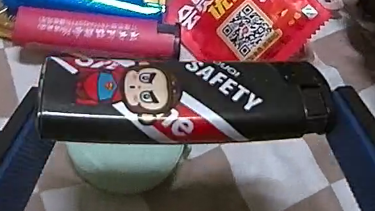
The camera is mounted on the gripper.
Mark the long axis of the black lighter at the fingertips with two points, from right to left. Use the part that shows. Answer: <331, 100> and <37, 96>
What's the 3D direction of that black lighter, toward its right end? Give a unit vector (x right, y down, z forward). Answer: (0.99, 0.01, 0.16)
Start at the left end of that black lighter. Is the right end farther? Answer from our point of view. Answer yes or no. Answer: yes
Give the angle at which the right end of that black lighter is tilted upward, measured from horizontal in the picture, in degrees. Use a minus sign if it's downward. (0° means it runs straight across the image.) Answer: -1
